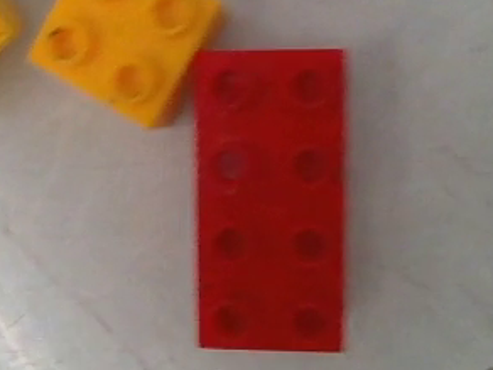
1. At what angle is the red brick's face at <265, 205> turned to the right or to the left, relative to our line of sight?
5 deg left
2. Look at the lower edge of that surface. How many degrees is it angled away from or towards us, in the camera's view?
5 deg away
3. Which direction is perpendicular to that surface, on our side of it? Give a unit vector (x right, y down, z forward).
x=-0.11, y=0.05, z=-0.99
